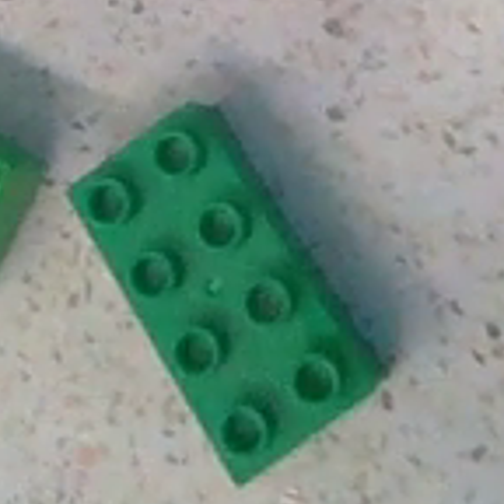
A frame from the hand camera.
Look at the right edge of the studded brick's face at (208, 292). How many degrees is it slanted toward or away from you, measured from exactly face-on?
toward by 14°
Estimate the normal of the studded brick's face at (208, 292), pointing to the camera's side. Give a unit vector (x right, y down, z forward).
x=-0.21, y=0.04, z=-0.98
